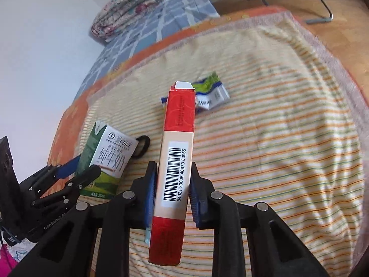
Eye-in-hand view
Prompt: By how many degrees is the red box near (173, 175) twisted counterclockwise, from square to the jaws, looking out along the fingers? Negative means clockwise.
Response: -8

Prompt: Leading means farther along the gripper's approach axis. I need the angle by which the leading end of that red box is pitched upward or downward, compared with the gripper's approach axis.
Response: Up by 55°

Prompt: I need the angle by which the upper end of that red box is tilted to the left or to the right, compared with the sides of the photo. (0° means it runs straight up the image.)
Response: Right by 7°

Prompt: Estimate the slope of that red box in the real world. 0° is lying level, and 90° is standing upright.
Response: 6°

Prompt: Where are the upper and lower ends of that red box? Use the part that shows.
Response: (183, 82) and (161, 265)

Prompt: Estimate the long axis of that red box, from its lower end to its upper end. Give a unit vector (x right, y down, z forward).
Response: [0.09, -0.96, 0.27]

